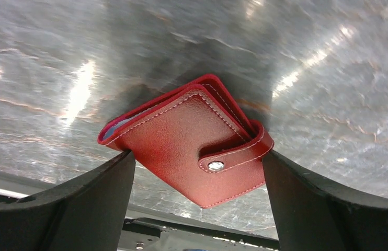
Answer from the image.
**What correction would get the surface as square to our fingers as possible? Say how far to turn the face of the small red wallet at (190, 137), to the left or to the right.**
Turn it 1 degree right.

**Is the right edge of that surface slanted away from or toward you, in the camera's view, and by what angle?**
4 degrees toward.

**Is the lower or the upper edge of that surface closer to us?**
Upper.

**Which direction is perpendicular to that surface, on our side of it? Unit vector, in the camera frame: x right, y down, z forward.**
x=-0.04, y=0.71, z=-0.71

